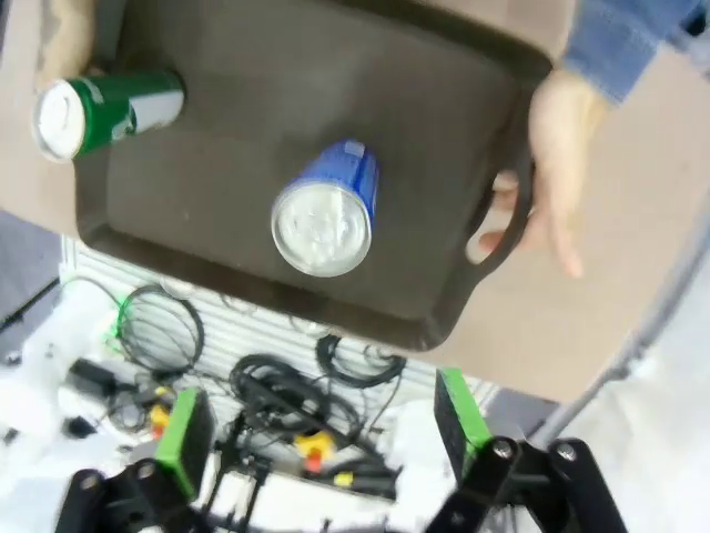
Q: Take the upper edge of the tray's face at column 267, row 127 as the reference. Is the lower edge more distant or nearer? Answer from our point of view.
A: More distant
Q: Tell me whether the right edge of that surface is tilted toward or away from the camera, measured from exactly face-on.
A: Toward the camera
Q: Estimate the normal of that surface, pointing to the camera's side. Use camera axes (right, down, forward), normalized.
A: [-0.07, 0.48, -0.88]
